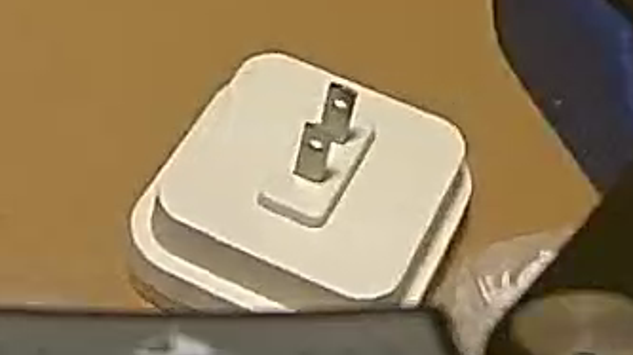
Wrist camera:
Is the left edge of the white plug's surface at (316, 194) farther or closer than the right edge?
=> Closer
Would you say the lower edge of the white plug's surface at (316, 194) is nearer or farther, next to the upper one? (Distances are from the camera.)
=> Nearer
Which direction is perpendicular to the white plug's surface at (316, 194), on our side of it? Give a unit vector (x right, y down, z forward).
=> x=0.18, y=-0.56, z=-0.81
